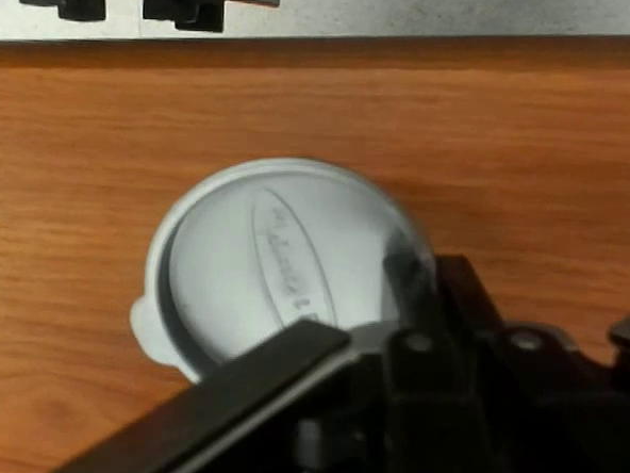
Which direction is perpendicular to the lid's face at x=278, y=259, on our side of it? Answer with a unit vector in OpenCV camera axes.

[-0.19, 0.33, -0.93]

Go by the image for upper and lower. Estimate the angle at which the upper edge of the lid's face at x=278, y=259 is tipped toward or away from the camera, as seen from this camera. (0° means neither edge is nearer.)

21° toward

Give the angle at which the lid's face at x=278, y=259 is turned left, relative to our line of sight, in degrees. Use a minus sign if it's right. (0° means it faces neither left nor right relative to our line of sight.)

15

